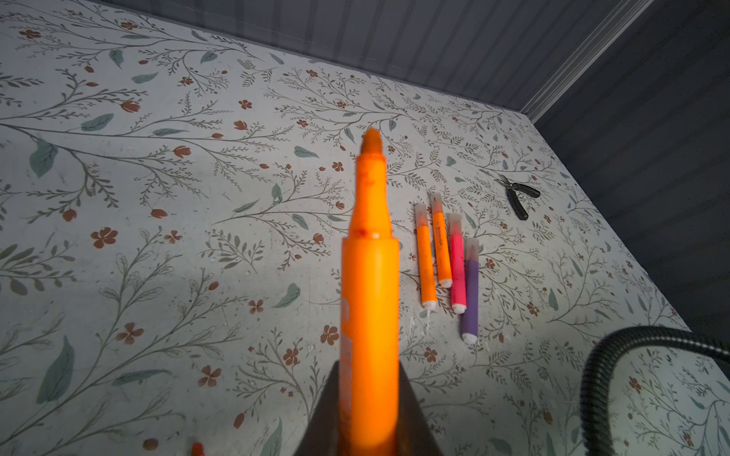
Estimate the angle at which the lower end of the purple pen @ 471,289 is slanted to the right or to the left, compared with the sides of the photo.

left by 1°

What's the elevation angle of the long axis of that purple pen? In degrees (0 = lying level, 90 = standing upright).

2°

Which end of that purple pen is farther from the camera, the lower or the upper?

upper

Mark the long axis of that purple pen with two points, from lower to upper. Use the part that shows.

470,344 and 472,238

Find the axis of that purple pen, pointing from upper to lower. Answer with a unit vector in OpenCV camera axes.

x=-0.29, y=0.71, z=-0.64

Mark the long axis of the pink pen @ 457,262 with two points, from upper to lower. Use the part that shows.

454,213 and 460,313

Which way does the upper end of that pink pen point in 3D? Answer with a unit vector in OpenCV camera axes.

x=0.17, y=-0.77, z=0.62

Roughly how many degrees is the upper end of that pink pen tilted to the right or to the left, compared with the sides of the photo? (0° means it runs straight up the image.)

left by 3°

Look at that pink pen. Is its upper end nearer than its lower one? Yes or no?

no

